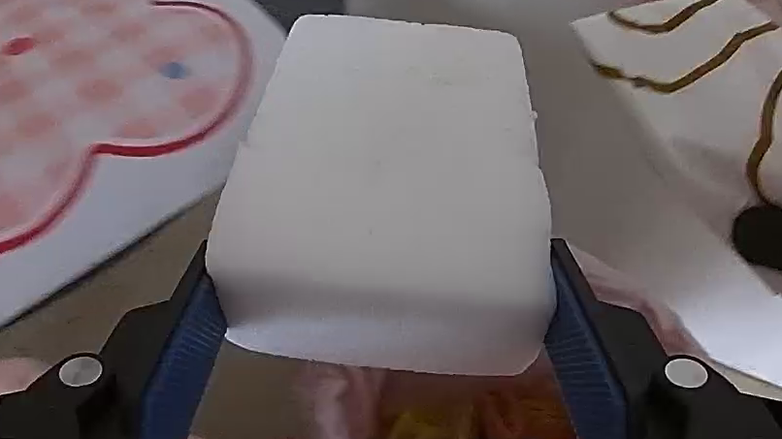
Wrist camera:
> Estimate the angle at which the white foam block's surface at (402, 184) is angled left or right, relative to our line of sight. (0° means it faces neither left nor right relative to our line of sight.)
7 degrees right
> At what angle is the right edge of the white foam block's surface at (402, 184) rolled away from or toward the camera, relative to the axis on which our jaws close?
3 degrees away
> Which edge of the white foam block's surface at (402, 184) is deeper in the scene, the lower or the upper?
Upper
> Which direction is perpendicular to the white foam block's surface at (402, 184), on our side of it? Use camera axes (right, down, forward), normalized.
[0.07, -0.63, -0.77]
